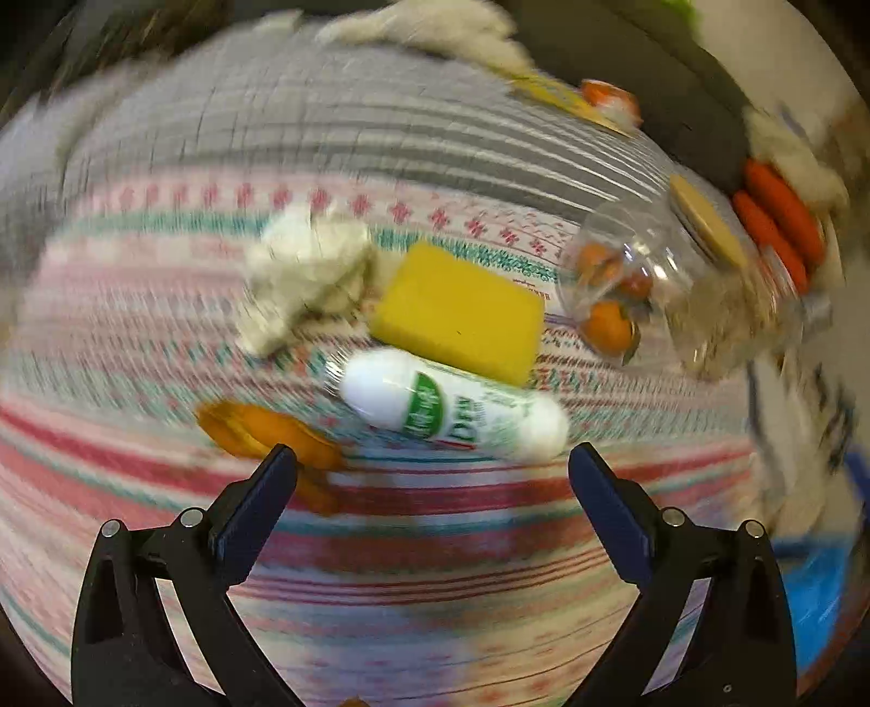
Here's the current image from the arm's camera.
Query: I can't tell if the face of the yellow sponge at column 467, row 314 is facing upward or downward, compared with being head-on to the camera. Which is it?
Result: up
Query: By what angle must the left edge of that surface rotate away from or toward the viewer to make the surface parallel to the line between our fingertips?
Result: turn it away from the viewer by 13 degrees
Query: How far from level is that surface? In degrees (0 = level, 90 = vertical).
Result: 4 degrees
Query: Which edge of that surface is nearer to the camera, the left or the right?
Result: left
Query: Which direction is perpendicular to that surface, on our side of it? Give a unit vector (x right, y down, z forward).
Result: [0.24, -0.38, -0.89]
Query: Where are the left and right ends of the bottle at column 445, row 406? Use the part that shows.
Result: column 325, row 368 and column 566, row 440
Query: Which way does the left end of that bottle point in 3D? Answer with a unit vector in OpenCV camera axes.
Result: [-0.96, -0.30, -0.02]
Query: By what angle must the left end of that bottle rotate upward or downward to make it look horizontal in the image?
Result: turn it down by 17 degrees
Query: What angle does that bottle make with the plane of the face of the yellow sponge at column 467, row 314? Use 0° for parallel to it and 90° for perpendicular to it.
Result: 5 degrees
